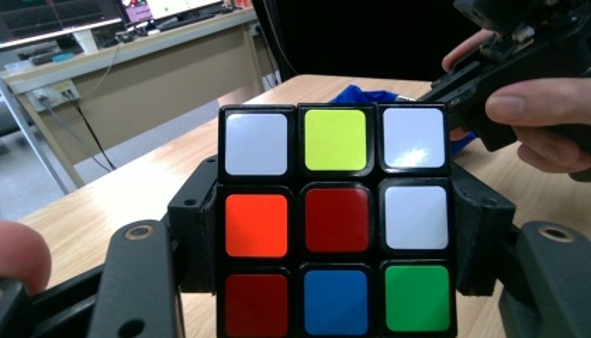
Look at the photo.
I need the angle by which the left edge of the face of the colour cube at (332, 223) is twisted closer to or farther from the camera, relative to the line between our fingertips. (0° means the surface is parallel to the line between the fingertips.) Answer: Farther by 2 deg
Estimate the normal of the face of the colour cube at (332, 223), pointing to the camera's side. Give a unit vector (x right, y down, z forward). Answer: x=-0.02, y=-0.06, z=-1.00
